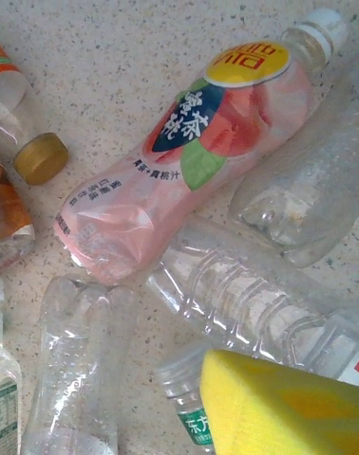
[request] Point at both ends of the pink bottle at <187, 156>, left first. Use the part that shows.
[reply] <72, 259> and <342, 18>
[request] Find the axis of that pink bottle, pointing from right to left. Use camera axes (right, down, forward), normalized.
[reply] (-0.75, 0.66, -0.05)
